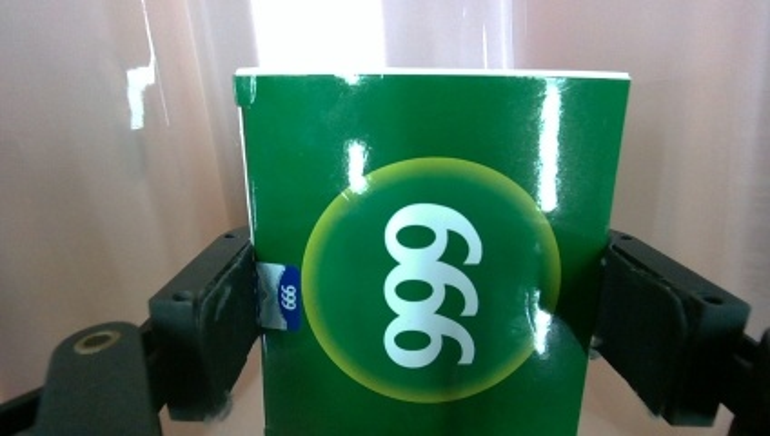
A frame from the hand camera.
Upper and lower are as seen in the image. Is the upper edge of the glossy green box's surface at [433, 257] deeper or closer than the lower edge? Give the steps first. Normal (right, down, forward): [-0.02, 0.23, -0.97]
Result: Closer
